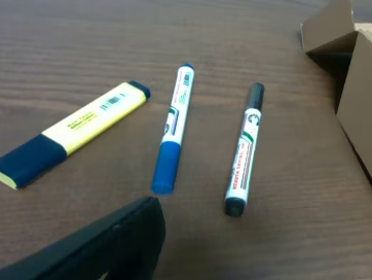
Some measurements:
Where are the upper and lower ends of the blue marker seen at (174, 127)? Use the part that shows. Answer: (188, 64) and (160, 194)
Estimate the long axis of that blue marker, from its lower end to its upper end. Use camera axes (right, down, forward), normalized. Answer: x=0.12, y=-0.79, z=0.60
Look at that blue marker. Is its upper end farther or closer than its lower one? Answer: Farther
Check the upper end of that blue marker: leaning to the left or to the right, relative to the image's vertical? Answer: Right
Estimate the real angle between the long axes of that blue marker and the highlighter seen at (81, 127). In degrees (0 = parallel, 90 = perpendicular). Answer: 32°
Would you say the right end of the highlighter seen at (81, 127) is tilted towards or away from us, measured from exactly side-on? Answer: Away
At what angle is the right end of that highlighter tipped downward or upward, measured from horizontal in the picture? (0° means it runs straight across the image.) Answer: Up by 33°
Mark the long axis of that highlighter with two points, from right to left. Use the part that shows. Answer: (145, 85) and (0, 180)
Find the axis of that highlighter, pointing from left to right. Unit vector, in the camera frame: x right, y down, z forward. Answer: x=0.63, y=-0.61, z=0.49
